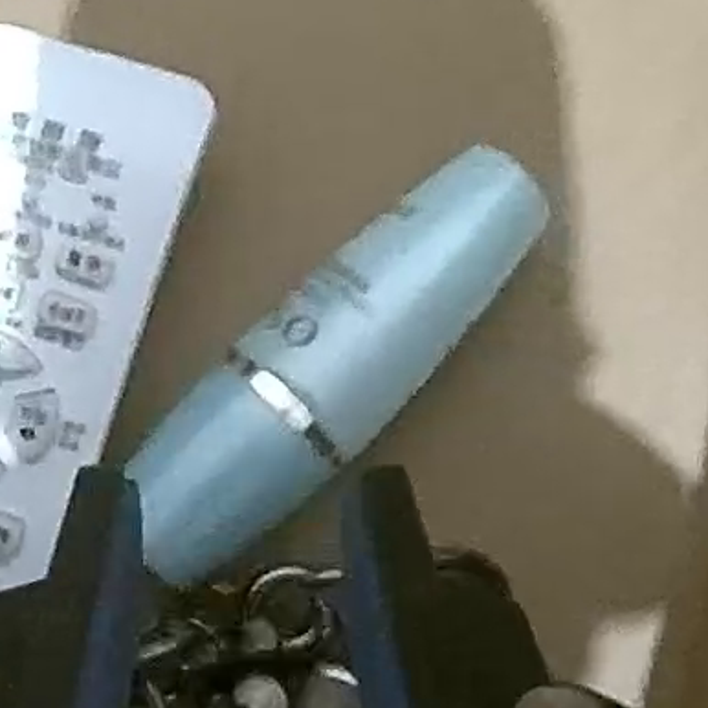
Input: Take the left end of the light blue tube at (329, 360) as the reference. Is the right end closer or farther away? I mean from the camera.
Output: farther away
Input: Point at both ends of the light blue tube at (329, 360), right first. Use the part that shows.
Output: (521, 167) and (133, 549)
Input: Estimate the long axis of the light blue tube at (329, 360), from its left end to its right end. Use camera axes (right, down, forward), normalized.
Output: (0.69, -0.69, 0.20)
